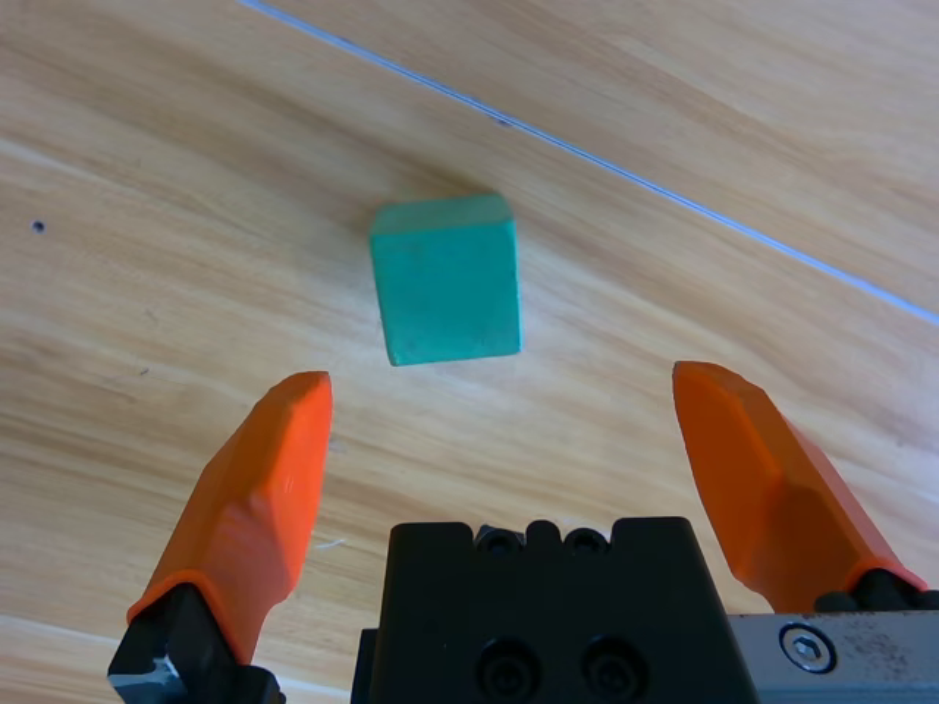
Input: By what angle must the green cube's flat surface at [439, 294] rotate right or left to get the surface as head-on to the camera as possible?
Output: 0°
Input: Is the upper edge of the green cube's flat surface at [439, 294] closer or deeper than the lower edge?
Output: closer
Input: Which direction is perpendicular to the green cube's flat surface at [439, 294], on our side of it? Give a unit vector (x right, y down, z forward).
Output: [0.04, 0.43, -0.90]
